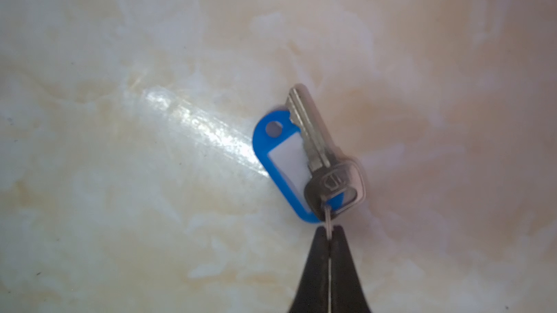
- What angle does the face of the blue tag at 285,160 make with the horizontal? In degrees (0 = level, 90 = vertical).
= 4°
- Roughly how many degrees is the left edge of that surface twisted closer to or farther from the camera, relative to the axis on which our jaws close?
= 0°
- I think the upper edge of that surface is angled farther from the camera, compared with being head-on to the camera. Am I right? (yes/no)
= no
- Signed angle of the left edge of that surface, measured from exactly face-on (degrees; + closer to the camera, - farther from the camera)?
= -10
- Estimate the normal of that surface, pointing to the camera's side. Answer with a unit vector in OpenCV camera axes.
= (-0.18, 0.37, -0.91)
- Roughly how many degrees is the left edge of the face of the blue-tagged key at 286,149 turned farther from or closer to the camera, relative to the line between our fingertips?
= 4° farther
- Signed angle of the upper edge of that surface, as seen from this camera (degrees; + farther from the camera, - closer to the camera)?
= -19
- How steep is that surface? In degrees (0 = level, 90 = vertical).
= 6°
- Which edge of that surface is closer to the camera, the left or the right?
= right
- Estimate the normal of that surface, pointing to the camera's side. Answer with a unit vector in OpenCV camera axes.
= (-0.25, 0.35, -0.90)
